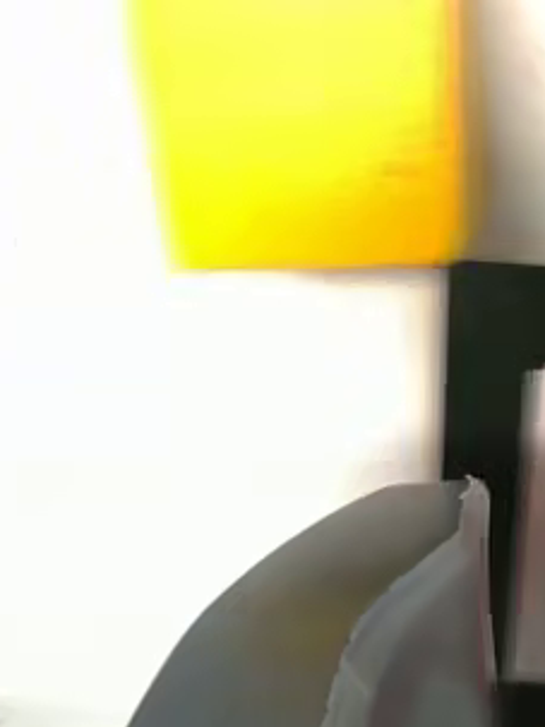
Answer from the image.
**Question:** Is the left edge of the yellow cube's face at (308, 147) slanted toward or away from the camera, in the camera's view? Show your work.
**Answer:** Normal (right, down, forward): (-0.25, 0.31, -0.91)
Result: Away from the camera

